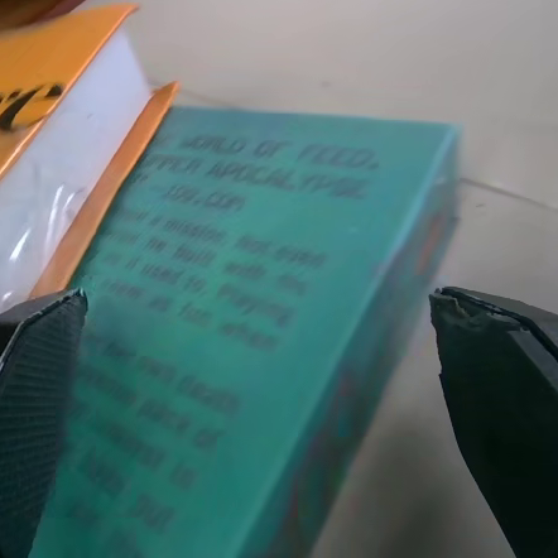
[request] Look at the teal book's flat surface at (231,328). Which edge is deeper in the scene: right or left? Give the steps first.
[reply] Normal (right, down, forward): x=-0.30, y=-0.58, z=-0.76
Result: Left
